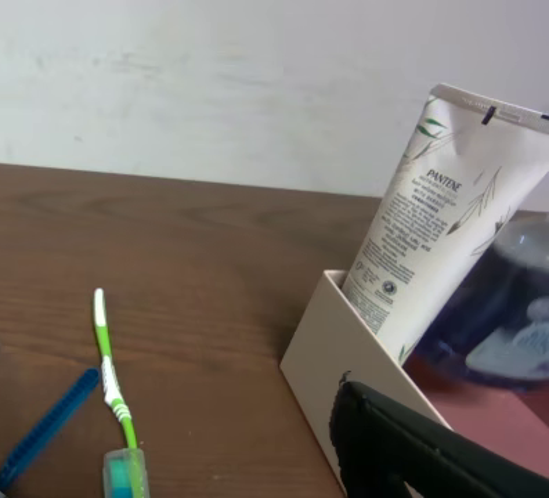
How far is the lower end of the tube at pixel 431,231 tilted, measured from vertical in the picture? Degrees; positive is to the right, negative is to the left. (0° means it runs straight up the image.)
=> -30
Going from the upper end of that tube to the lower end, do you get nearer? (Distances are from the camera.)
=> No.
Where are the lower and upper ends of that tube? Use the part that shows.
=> 365,346 and 510,96
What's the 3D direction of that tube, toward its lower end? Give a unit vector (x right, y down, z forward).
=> x=-0.34, y=0.88, z=0.34
